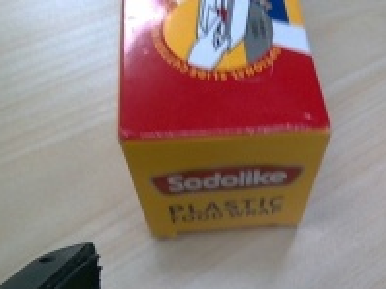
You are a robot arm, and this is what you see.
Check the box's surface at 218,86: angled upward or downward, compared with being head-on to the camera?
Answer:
upward
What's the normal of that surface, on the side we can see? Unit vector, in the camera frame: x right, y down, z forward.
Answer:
[-0.04, -0.58, -0.81]
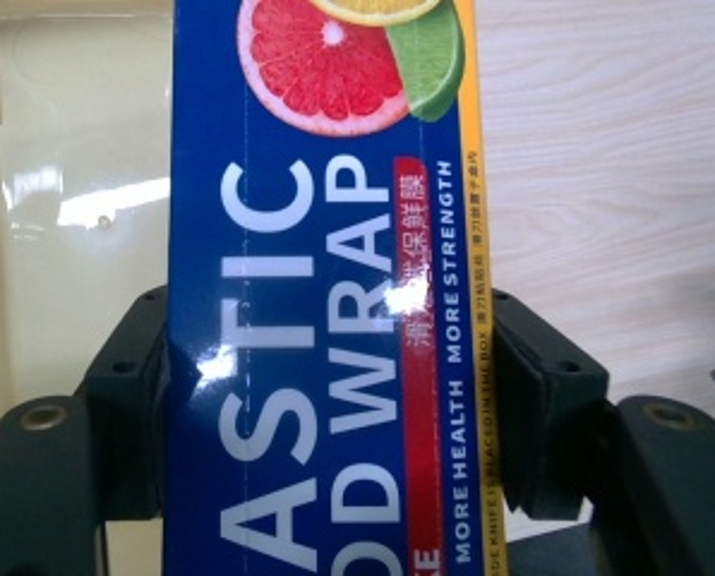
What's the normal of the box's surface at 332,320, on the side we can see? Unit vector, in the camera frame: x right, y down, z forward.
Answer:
[0.18, -0.14, -0.97]
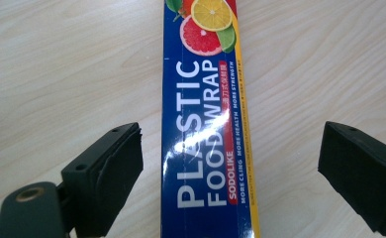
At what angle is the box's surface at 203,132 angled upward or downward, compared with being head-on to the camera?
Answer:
upward by 13°
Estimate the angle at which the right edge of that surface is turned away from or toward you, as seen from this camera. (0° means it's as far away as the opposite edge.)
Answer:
away from me by 5°
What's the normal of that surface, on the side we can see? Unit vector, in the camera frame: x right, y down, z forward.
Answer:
[0.04, -0.29, -0.96]
